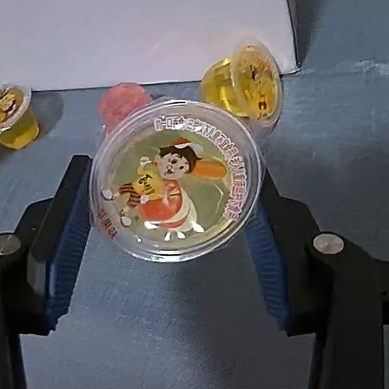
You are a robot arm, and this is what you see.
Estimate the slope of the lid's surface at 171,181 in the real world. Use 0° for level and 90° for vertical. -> 10°
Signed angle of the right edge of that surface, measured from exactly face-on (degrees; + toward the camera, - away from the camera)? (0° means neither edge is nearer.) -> 14
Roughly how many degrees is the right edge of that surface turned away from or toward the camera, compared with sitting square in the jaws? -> 14° toward
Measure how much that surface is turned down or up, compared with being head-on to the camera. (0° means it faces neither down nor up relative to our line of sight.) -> 22° up
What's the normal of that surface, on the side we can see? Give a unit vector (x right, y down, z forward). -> [-0.18, -0.33, -0.93]
